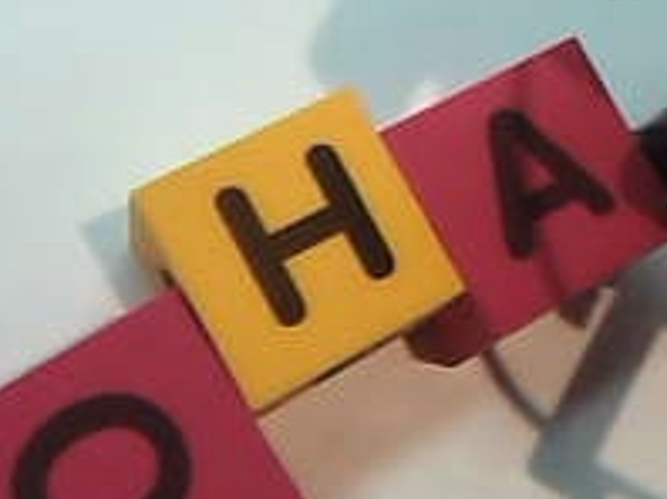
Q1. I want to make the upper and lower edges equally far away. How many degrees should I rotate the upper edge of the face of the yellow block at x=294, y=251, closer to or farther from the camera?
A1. turn it 12° closer to the camera

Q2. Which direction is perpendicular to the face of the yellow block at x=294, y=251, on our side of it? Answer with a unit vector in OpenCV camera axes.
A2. (0.08, -0.21, -0.97)

